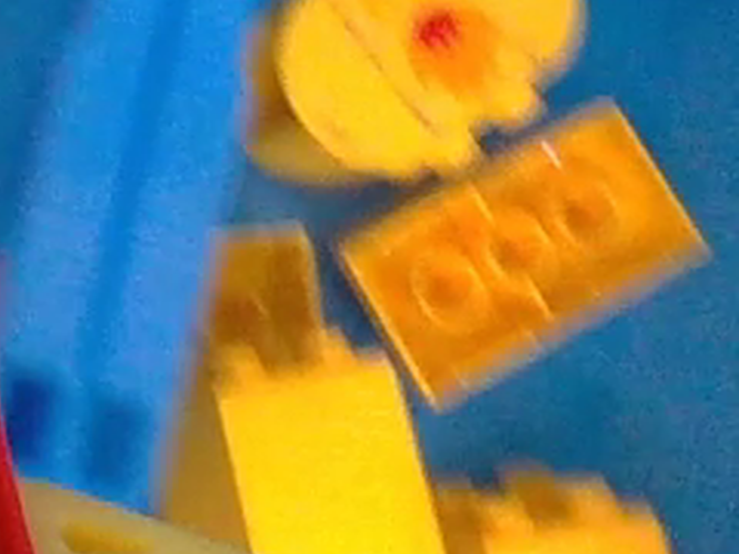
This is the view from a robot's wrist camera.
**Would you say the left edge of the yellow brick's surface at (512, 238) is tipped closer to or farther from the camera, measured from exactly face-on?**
Closer to the camera.

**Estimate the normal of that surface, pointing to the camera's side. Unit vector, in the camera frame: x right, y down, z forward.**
[0.45, -0.03, -0.89]

